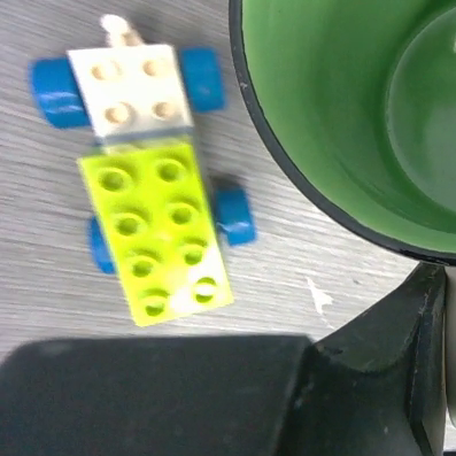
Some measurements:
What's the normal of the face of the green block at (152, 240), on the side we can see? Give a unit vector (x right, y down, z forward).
[0.15, 0.31, -0.94]
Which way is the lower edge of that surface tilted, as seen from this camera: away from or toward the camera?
away
